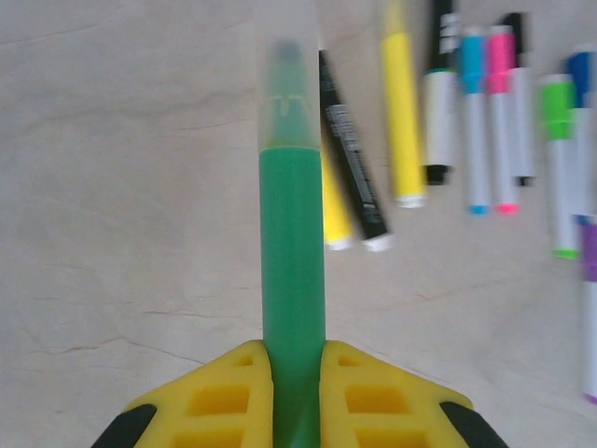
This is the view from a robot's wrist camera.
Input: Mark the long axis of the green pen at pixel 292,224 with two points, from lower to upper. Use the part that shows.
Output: 298,447 and 287,0
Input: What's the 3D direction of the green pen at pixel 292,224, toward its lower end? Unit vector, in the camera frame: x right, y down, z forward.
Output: x=0.02, y=1.00, z=-0.08
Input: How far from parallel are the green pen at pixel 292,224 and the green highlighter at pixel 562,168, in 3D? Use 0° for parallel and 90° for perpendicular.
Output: 3 degrees
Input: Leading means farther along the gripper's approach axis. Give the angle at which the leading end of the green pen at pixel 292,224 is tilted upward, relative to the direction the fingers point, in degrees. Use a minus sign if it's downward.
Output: 60
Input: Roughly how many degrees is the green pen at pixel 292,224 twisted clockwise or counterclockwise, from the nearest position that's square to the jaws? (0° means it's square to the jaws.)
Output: CCW by 1 degree
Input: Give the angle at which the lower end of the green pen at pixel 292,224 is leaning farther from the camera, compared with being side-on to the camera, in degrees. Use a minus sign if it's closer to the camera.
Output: -6
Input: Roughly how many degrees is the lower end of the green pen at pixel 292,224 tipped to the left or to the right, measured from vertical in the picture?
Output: right by 1 degree
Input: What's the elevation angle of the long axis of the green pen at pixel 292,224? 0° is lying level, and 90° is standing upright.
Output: 0 degrees
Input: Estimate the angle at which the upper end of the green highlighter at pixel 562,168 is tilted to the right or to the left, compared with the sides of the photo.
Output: left by 3 degrees
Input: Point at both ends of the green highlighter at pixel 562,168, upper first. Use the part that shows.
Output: 557,73 and 566,258
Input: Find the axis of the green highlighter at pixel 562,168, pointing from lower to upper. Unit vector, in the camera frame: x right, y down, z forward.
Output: x=-0.04, y=-1.00, z=0.02
